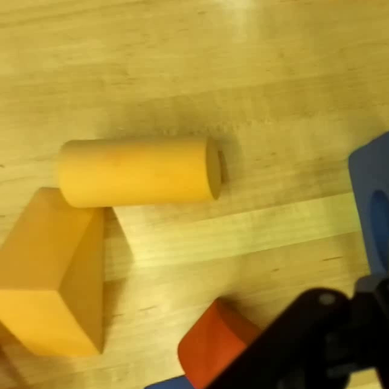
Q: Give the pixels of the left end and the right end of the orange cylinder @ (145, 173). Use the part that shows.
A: (58, 175) and (221, 170)
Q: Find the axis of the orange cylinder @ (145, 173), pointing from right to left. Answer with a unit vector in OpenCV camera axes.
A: (-0.96, 0.05, 0.26)
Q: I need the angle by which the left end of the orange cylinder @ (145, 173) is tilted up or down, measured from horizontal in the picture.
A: Down by 2°.
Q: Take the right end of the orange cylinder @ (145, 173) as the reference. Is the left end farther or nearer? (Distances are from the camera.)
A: Farther.
